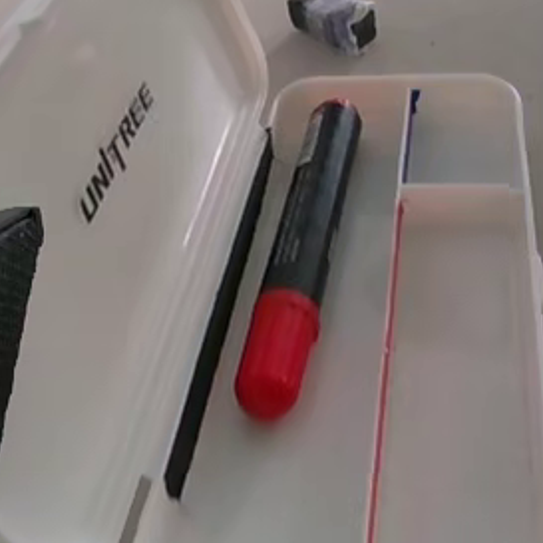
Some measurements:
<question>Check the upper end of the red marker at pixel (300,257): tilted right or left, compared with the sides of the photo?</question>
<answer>Right</answer>
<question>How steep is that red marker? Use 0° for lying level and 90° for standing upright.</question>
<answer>1°</answer>
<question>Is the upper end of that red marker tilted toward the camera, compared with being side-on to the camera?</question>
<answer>No</answer>
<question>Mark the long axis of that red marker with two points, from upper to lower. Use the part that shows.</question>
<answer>(338,99) and (261,419)</answer>
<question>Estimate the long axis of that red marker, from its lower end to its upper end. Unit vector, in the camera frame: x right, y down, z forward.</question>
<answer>(0.20, -0.73, 0.65)</answer>
